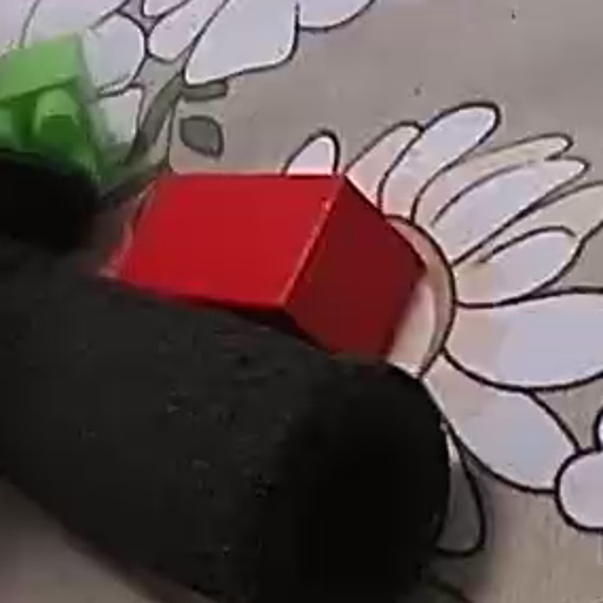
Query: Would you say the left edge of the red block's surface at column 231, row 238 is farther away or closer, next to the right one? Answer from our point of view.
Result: Farther away
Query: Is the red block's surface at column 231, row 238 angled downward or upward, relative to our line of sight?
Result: Up
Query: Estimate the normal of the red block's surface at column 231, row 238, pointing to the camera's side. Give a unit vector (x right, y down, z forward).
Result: [-0.57, -0.54, -0.62]
